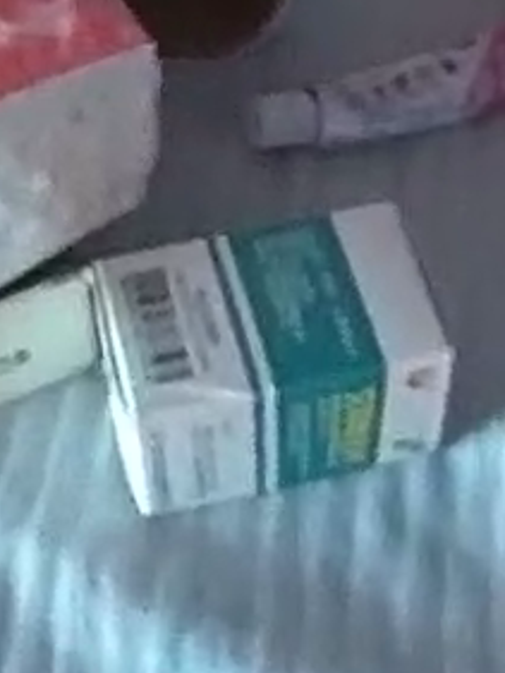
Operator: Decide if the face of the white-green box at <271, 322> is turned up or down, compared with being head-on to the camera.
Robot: Up
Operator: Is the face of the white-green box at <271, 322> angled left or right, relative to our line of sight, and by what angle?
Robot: Right by 2 degrees
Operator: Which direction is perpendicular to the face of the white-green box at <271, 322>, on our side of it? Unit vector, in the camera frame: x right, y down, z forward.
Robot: (0.01, -0.54, -0.84)
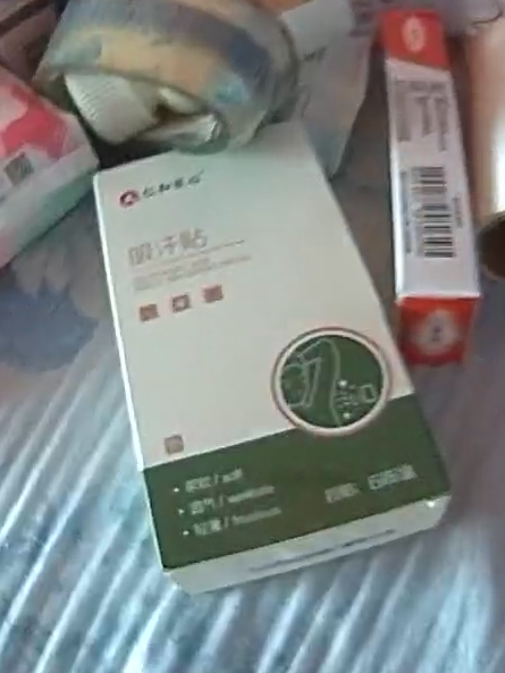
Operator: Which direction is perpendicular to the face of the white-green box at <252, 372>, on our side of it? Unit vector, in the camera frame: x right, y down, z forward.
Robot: (-0.12, -0.46, -0.88)
